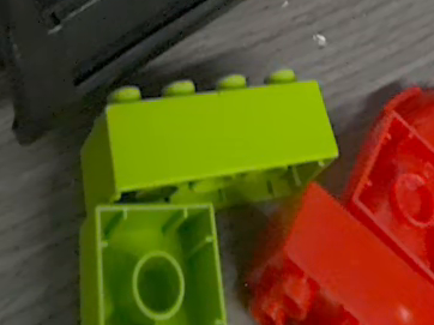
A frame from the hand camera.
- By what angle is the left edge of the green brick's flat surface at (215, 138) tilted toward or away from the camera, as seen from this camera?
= toward by 21 degrees
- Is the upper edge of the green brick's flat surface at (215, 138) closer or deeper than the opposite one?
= deeper
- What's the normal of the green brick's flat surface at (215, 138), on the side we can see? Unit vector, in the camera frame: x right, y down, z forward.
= [0.34, -0.30, -0.89]
